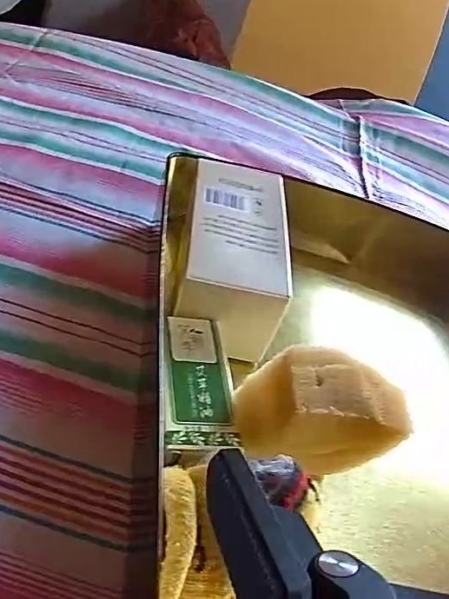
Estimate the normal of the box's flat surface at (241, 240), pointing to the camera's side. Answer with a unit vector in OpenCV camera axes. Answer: x=0.26, y=-0.64, z=-0.72
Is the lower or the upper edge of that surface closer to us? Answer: lower
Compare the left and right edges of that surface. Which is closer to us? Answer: left
